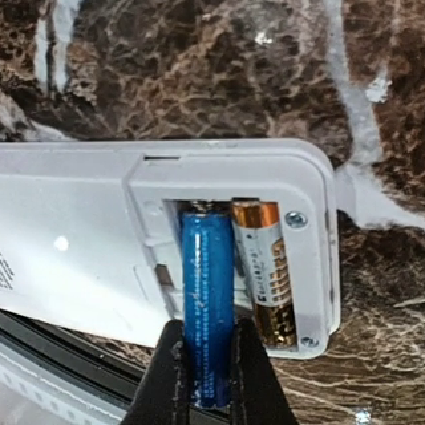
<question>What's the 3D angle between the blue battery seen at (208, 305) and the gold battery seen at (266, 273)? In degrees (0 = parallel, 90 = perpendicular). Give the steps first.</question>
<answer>Ends: upper (205, 202); lower (211, 408)
Axis, lower to upper (right, down, forward): (-0.02, -0.99, -0.17)
Other ends: upper (249, 197); lower (282, 348)
Other axis, lower to upper: (-0.22, -0.77, -0.60)
Result: 30°</answer>
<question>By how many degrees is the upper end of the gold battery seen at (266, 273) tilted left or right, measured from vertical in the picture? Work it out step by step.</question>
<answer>Ends: upper (249, 197); lower (282, 348)
Result: 12° left</answer>
